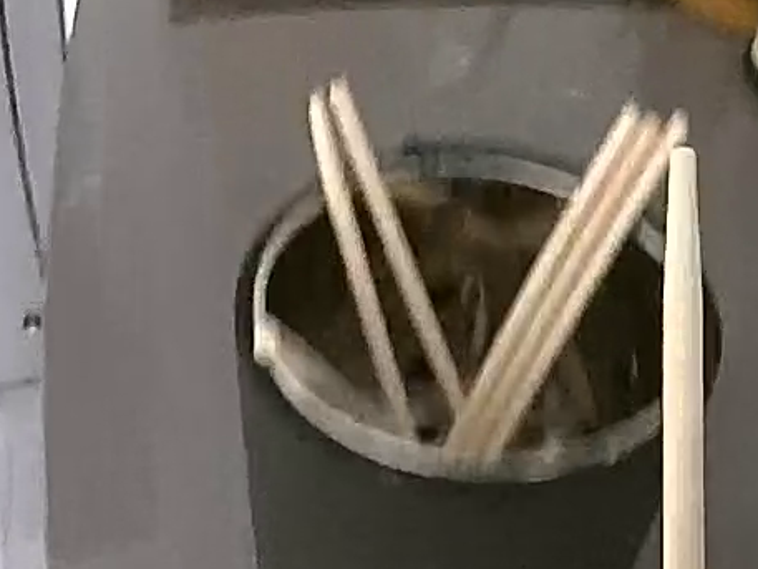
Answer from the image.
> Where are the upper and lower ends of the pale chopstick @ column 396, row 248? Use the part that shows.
column 333, row 79 and column 463, row 417
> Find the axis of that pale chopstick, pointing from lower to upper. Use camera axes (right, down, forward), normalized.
[-0.36, -0.86, -0.37]
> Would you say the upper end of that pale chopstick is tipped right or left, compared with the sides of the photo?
Left.
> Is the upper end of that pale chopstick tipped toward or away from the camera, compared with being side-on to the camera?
Toward.
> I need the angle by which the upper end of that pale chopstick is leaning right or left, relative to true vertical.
Left by 26 deg.
